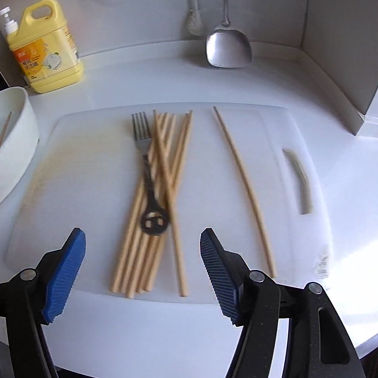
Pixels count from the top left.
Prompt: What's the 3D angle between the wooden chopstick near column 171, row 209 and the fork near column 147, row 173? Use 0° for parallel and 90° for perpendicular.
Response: 4°

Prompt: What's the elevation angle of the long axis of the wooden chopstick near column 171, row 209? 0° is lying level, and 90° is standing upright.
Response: 1°

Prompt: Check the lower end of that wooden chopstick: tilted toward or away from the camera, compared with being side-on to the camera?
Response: toward the camera

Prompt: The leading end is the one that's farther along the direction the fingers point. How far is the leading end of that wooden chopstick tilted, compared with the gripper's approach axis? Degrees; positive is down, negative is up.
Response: -43

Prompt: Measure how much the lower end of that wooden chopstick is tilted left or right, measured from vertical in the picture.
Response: right by 9°

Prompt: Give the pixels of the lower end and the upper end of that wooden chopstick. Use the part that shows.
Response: column 184, row 296 and column 155, row 123

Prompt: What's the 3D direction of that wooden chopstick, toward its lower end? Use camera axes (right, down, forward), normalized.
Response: x=0.20, y=0.86, z=-0.47

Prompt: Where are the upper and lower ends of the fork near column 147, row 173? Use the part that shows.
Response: column 138, row 112 and column 156, row 235

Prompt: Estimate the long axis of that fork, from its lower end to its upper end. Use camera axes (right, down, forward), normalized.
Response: x=-0.22, y=-0.82, z=0.53

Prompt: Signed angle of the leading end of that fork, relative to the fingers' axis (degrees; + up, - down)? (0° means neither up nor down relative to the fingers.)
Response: 39

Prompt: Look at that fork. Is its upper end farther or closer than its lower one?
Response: farther

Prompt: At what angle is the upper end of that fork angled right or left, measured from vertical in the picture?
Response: left by 8°

